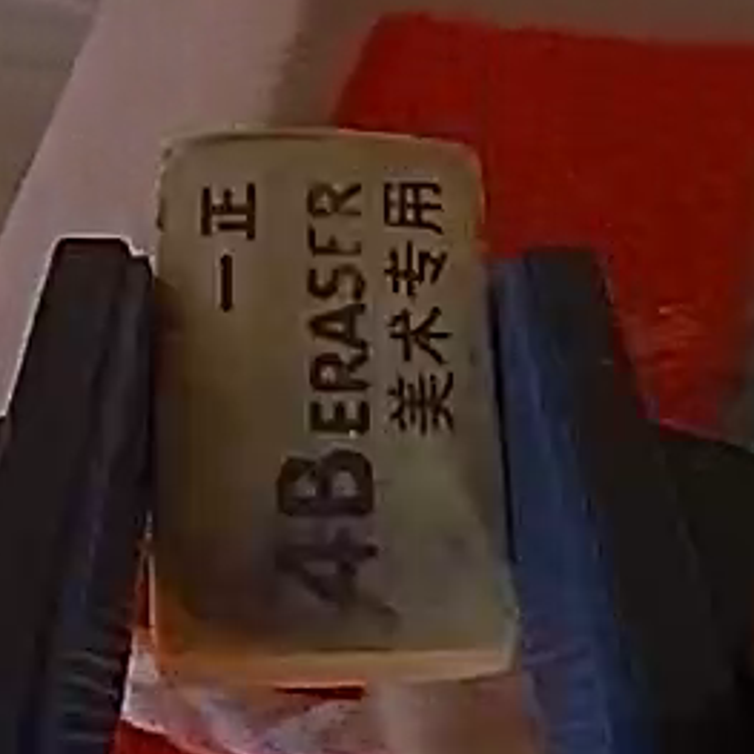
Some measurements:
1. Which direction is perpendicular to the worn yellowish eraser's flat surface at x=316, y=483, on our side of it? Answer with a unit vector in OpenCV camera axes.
x=0.03, y=-0.29, z=-0.96
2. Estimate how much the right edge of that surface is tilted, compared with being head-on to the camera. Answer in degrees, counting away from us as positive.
0
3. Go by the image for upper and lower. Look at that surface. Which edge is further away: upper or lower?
The upper edge.
